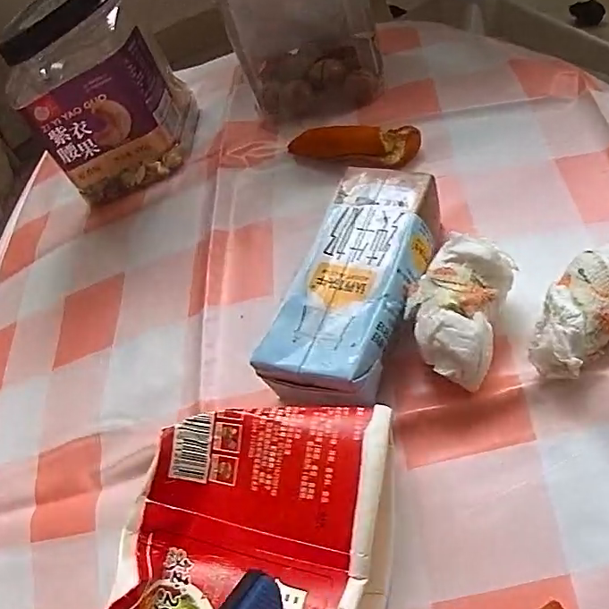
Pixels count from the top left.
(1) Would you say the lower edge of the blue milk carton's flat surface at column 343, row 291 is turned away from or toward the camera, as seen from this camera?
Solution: toward
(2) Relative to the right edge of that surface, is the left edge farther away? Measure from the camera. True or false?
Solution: true
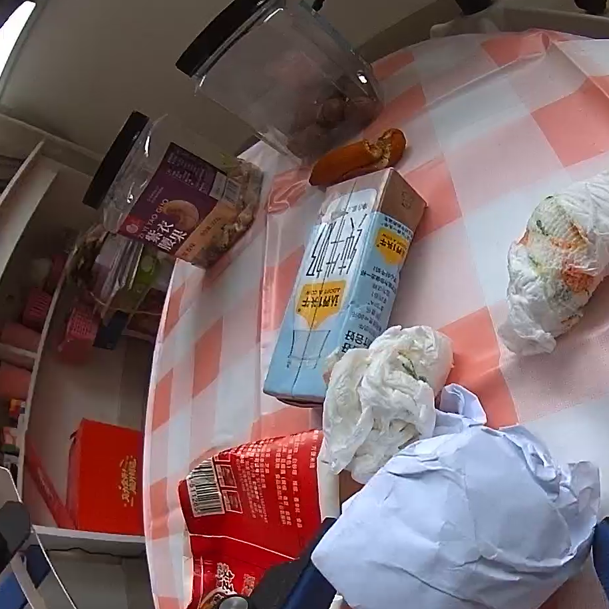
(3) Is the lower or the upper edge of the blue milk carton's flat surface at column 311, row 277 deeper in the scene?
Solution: upper
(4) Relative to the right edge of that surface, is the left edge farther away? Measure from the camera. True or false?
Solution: true
